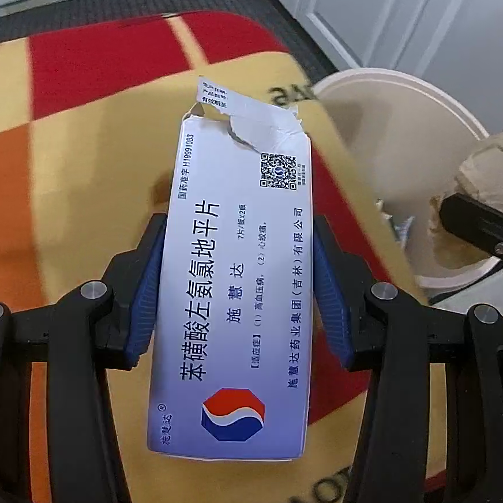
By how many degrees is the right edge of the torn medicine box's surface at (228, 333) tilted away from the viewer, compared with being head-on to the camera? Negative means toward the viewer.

8

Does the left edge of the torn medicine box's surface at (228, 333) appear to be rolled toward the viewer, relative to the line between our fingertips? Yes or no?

Yes

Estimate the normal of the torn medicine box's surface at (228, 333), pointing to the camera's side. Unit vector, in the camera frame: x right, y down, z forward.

[0.20, -0.23, -0.95]

